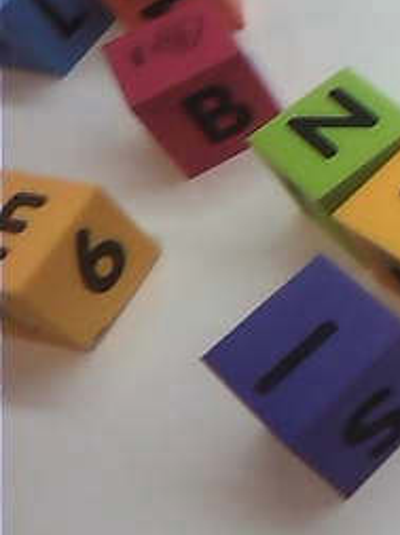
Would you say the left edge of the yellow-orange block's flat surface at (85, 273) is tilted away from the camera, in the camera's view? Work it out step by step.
Normal (right, down, forward): [0.75, 0.19, -0.63]
Result: Nope.
